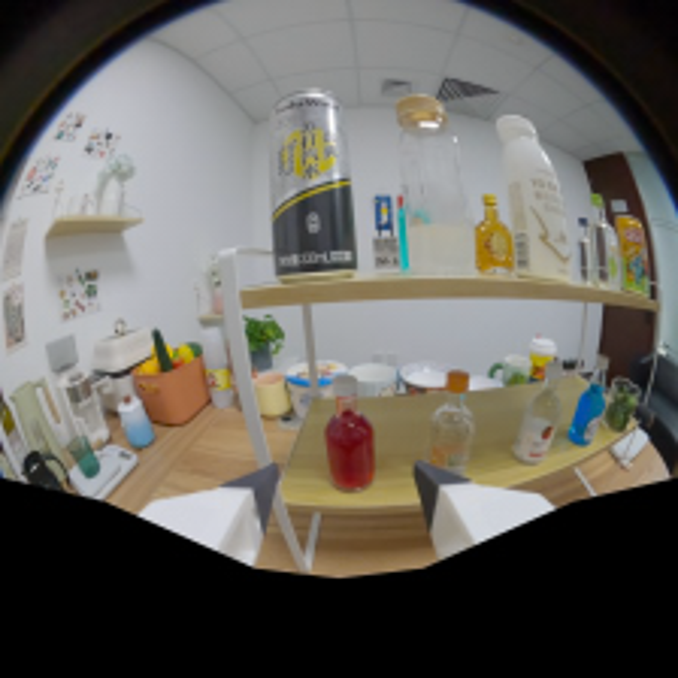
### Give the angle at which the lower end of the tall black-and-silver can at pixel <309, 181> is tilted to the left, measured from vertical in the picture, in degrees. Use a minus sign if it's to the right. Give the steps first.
Ends: lower <315, 277>; upper <306, 91>
Result: -3

